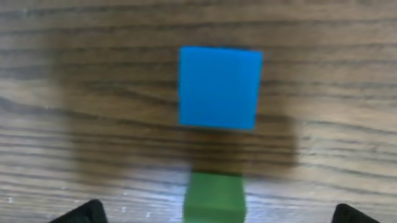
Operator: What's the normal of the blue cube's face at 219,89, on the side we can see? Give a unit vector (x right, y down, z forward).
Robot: (-0.09, 0.23, -0.97)
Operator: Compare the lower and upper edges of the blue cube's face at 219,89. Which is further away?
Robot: Lower.
